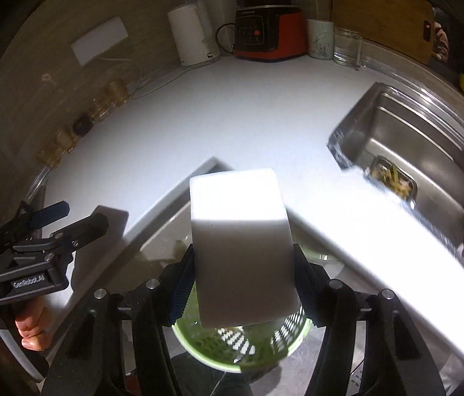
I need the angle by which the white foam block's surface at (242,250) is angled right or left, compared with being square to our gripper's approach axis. 0°
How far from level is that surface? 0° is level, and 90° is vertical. 15°
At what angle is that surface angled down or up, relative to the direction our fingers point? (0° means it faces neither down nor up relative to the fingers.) up by 34°
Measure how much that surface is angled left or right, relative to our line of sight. 0°
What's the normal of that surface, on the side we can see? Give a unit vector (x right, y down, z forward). [-0.06, -0.34, -0.94]
